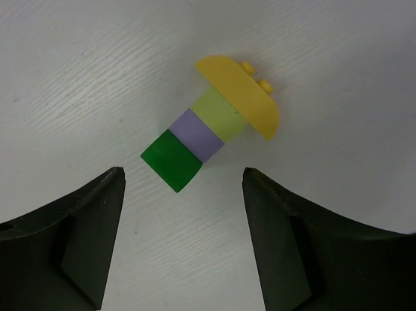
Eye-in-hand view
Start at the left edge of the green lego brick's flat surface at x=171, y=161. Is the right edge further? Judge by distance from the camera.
yep
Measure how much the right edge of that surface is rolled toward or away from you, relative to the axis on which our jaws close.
away from me by 19°
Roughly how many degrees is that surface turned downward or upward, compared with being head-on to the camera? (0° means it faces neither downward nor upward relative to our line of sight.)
upward by 6°
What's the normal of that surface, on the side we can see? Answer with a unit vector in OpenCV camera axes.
(0.39, -0.12, -0.91)
